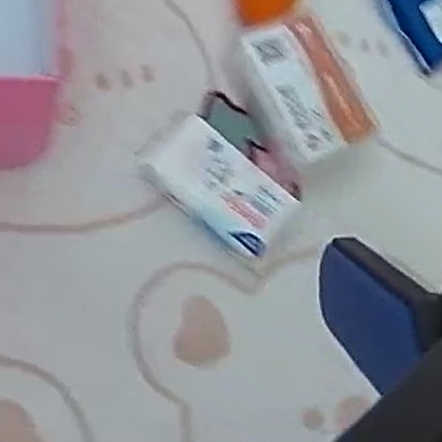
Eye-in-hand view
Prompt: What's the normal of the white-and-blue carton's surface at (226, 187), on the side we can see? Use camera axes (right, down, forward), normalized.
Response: x=0.24, y=-0.35, z=-0.91

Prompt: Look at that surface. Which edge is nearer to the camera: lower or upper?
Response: Lower

